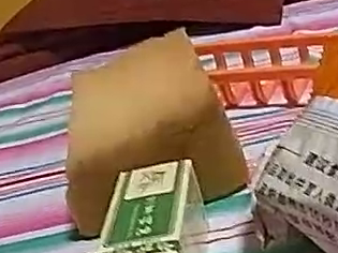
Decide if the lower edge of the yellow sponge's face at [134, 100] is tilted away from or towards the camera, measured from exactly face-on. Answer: Towards.
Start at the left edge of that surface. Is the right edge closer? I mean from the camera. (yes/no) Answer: Yes.
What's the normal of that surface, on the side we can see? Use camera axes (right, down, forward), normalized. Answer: (-0.33, -0.72, -0.60)
